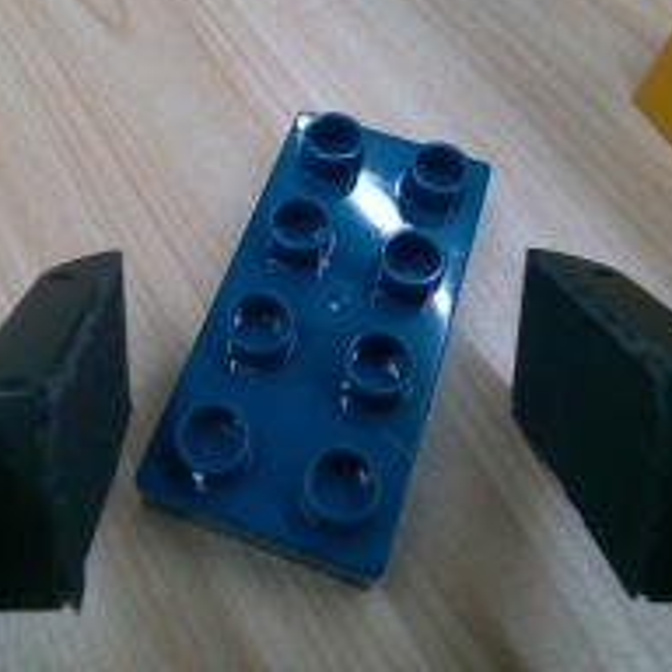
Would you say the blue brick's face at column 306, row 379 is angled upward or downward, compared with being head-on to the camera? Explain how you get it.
Normal (right, down, forward): x=0.09, y=-0.41, z=-0.91
Result: up

